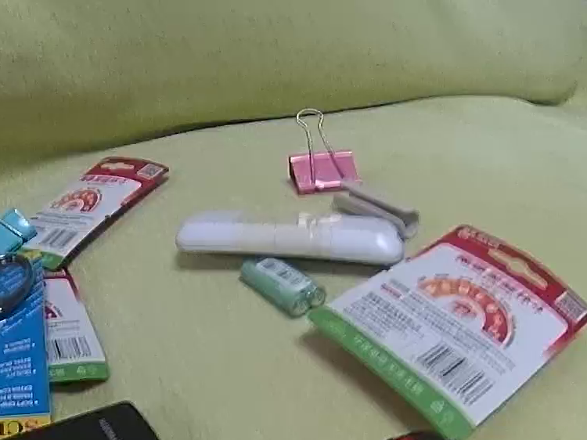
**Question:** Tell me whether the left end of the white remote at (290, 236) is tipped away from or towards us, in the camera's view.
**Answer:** Away from us.

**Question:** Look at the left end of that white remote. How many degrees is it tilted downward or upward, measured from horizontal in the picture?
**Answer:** 3° upward.

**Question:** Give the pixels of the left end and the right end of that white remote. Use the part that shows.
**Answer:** (175, 234) and (403, 246)

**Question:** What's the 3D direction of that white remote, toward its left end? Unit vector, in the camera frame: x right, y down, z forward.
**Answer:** (-0.97, 0.01, 0.22)

